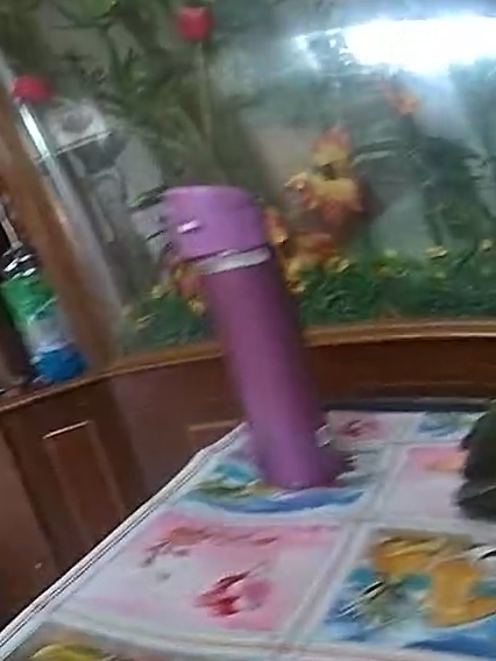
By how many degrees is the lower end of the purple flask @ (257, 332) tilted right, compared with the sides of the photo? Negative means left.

18

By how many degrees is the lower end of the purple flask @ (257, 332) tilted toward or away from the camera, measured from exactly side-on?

8 degrees away from the camera.

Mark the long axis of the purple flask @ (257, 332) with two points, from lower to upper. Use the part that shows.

(301, 489) and (198, 182)

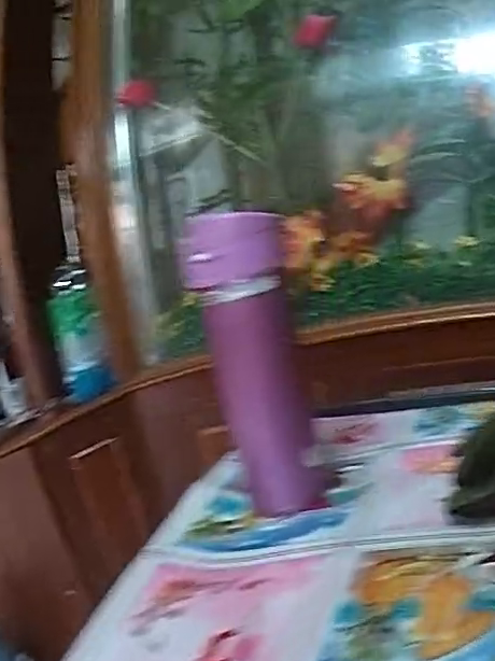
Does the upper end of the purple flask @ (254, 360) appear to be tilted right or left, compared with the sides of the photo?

Left.

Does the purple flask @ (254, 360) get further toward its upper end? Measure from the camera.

No.

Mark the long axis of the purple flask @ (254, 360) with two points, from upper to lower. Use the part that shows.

(230, 205) and (289, 517)

